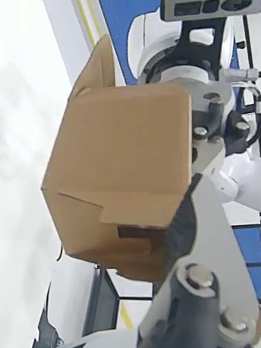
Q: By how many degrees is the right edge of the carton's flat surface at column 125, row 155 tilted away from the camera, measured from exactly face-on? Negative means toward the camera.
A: -8
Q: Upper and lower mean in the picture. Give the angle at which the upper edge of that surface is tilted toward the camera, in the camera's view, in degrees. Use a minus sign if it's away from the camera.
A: -41
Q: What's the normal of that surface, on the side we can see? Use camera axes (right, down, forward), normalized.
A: x=-0.09, y=-0.61, z=-0.79
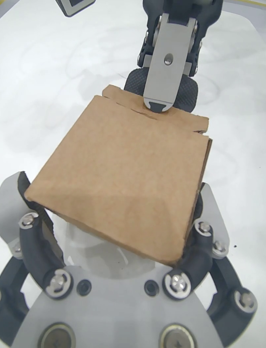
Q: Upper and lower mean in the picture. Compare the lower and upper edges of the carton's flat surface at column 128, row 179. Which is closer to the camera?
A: The lower edge.
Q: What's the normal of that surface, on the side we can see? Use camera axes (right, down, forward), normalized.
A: x=0.10, y=-0.39, z=-0.91
